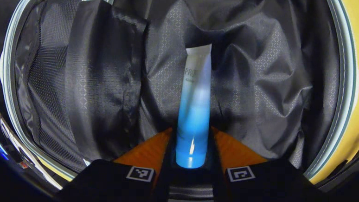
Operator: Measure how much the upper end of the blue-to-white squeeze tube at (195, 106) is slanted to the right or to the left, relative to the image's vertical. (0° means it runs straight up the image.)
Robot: To the right by 5 degrees
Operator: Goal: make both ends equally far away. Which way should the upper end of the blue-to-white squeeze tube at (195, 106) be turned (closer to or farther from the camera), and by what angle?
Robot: Turn it farther from the camera by 7 degrees
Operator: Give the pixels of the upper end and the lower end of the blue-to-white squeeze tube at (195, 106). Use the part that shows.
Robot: (200, 44) and (189, 168)
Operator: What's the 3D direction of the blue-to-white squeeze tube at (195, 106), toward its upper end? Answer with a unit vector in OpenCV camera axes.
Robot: [0.09, -0.99, -0.06]
